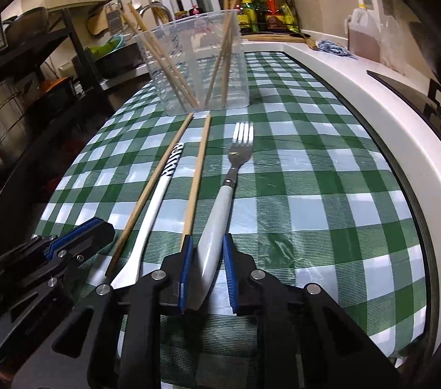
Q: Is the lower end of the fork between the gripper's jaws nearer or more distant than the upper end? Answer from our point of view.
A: Nearer.
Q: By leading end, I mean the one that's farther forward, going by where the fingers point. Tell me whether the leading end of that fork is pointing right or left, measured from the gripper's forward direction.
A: Right.
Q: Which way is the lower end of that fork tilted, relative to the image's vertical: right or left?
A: Left.
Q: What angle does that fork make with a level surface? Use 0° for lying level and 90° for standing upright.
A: 4°.
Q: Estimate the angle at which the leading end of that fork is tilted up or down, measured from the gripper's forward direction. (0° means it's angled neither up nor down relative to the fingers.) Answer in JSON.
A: {"direction": "up", "degrees": 38}
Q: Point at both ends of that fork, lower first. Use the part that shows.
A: <189, 308> and <248, 121>
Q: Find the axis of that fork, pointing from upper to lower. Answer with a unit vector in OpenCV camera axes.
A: (-0.25, 0.75, -0.61)
